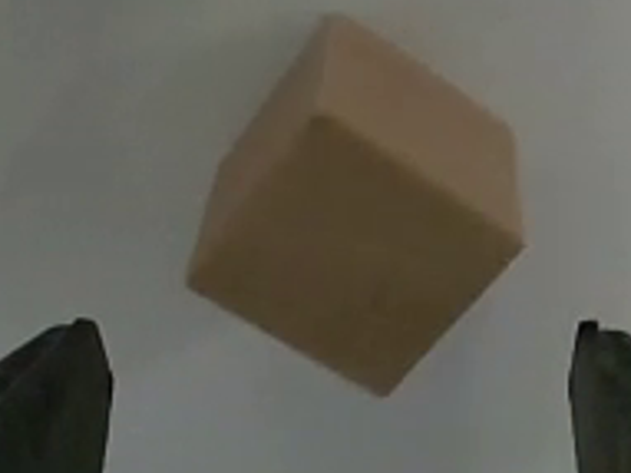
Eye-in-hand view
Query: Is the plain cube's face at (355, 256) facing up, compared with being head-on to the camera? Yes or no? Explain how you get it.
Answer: Normal (right, down, forward): (-0.08, 0.47, -0.88)
Result: no
